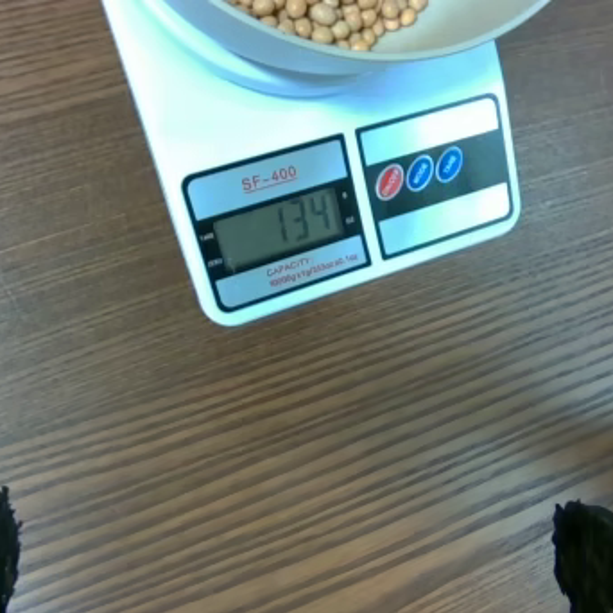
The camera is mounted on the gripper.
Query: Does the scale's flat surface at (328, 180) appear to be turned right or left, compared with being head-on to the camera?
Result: right
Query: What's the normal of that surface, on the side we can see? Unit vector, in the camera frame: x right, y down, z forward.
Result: x=0.30, y=0.18, z=-0.94
